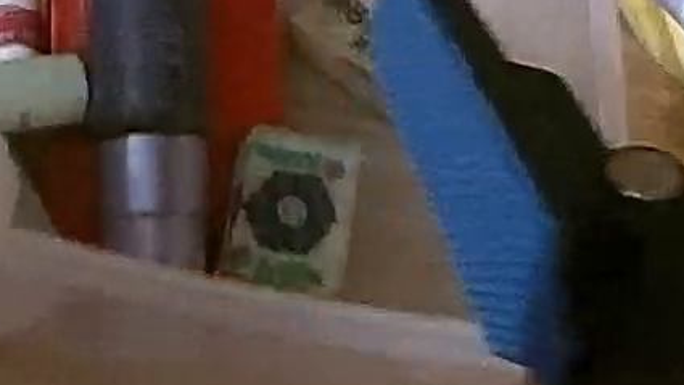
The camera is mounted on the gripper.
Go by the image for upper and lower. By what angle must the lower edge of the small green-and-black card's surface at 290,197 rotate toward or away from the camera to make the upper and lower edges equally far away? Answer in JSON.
{"turn": "away", "degrees": 13}
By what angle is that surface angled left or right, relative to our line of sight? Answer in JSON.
{"direction": "right", "degrees": 10}
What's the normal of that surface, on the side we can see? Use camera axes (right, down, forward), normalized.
[0.22, -0.22, -0.95]
